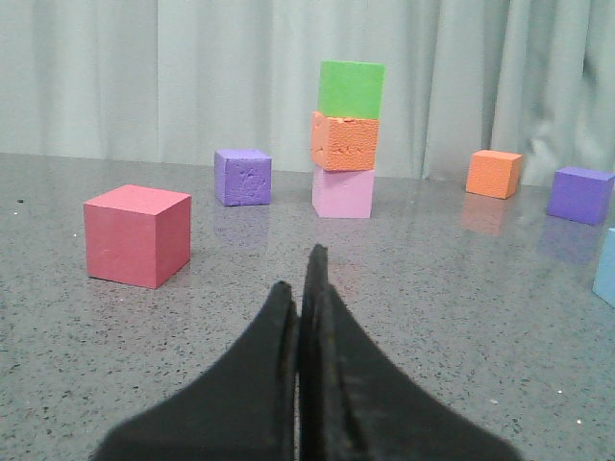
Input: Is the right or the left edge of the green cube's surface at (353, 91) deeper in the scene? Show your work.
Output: Normal (right, down, forward): [0.11, 0.37, -0.92]
Result: right
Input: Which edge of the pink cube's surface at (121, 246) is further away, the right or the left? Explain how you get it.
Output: Normal (right, down, forward): [-0.24, 0.32, -0.92]
Result: left
